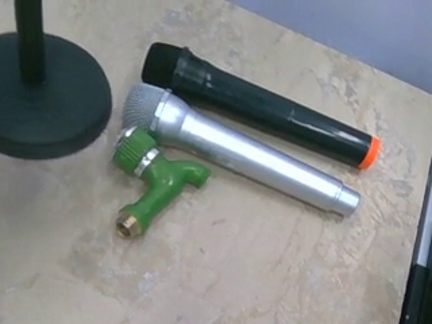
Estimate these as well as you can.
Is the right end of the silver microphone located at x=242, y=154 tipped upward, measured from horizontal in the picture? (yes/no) No
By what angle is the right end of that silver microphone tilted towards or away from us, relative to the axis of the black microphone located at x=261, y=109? Towards by 3 degrees
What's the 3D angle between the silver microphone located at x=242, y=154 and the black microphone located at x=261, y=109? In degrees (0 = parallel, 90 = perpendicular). 3 degrees
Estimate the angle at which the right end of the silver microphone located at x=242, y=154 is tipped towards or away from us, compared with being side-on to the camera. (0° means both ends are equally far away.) Away by 6 degrees
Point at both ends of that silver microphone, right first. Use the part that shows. x=356, y=207 and x=126, y=100
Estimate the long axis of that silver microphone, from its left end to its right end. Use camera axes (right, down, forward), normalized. [0.91, 0.41, 0.07]
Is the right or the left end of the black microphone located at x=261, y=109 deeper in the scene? Right
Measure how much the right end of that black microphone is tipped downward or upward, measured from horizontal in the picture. Down by 24 degrees
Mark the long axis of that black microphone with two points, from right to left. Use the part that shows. x=374, y=159 and x=146, y=58
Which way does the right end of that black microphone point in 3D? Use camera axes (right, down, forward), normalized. [0.92, 0.37, 0.12]
